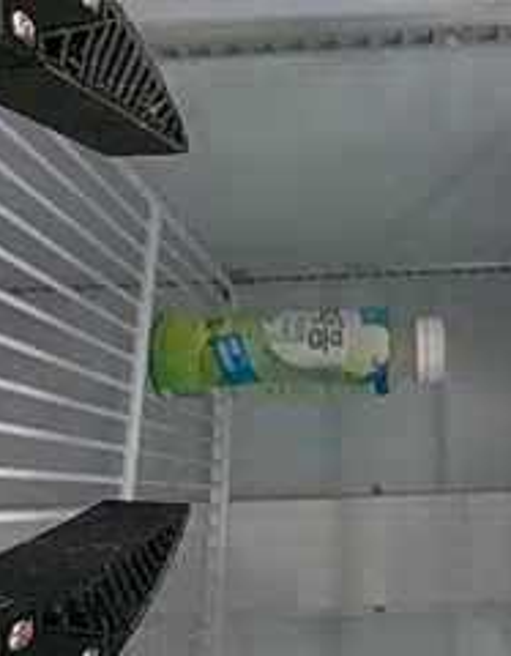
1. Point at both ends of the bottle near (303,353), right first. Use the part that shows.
(444,350) and (151,356)
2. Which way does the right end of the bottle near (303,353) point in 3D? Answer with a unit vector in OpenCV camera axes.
(0.97, -0.02, -0.23)
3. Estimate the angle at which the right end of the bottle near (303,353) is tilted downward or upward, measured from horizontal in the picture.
Up by 1°
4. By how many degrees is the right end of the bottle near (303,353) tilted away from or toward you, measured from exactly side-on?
Toward by 9°
